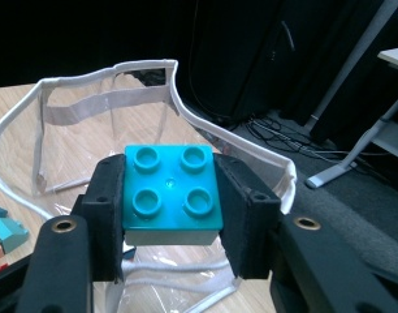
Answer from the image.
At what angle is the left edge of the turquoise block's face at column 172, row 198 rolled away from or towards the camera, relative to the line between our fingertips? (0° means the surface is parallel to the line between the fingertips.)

3 deg away.

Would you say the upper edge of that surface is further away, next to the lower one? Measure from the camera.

Yes.

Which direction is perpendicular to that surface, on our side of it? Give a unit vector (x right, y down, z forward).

x=0.11, y=-0.55, z=-0.83

